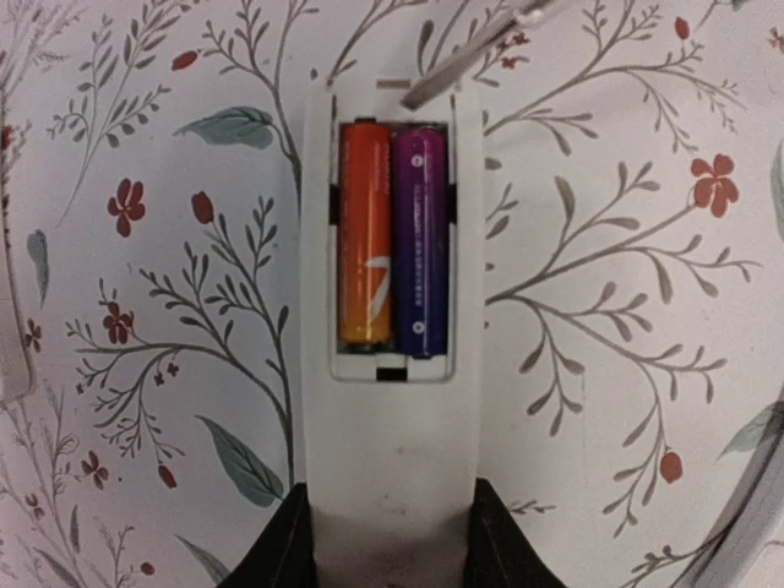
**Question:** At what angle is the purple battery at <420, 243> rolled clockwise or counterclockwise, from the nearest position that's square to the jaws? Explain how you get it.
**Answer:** Ends: upper <418, 127>; lower <421, 358>
Axis, lower to upper (right, down, forward): (-0.01, -1.00, -0.06)
Fingers: (0.00, -0.44, 0.90)
Result: 0 deg

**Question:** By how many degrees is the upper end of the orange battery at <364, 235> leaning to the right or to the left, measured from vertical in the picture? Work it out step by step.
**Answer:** Ends: upper <366, 120>; lower <364, 350>
Result: 1 deg right

